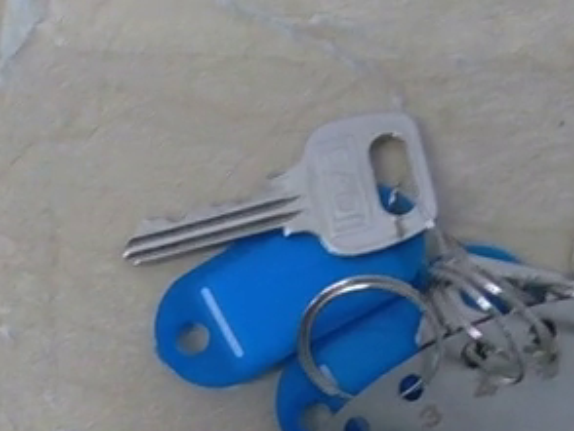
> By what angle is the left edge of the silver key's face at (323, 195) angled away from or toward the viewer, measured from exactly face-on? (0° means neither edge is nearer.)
0°
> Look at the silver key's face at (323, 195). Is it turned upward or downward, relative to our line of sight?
Up
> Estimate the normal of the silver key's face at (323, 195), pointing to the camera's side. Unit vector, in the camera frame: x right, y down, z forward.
[-0.05, -0.30, -0.95]
